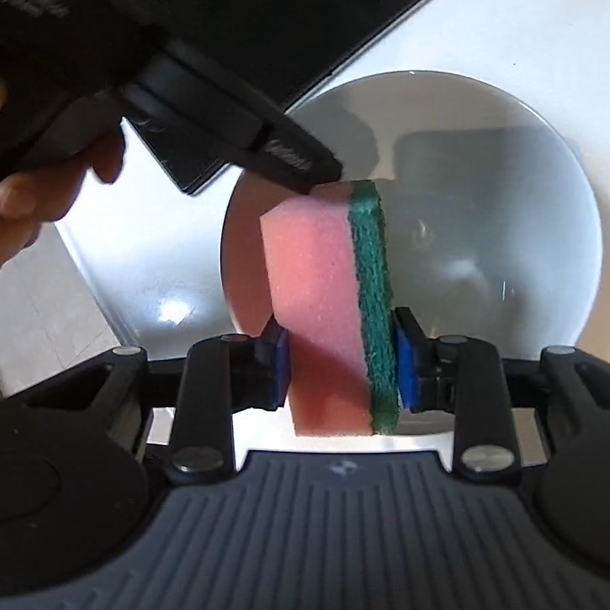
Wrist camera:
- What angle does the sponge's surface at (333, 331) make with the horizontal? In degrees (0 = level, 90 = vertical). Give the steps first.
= Normal (right, down, forward): x=-0.16, y=0.21, z=-0.97
Up: x=-0.24, y=-0.22, z=-0.95
Result: 25 deg
